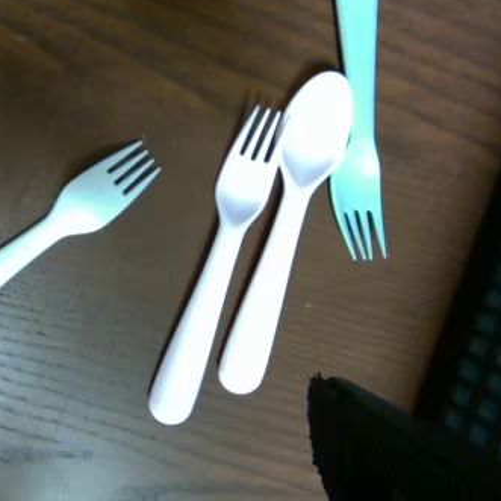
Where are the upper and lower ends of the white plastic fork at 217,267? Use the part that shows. 268,108 and 166,424
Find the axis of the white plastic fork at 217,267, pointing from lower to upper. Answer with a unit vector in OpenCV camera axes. [0.30, -0.95, -0.01]
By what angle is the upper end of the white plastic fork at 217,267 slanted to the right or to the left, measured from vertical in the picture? right by 18 degrees
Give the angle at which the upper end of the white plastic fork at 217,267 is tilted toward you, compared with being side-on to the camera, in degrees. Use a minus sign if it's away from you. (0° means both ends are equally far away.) 4
